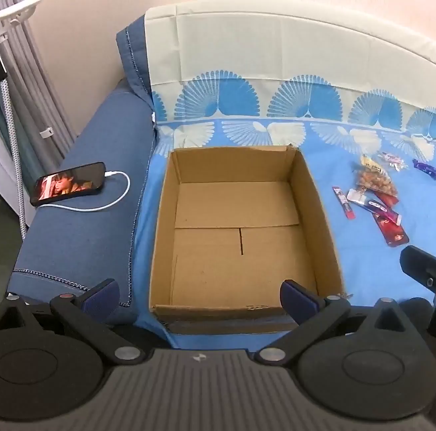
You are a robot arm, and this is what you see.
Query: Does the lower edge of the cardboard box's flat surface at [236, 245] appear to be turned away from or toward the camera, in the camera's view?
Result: toward
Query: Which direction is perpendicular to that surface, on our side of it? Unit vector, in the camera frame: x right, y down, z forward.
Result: (-0.02, -0.60, -0.80)
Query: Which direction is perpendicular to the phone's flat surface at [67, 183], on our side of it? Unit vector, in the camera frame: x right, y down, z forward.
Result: (0.04, -0.61, -0.79)
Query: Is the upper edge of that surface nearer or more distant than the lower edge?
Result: more distant
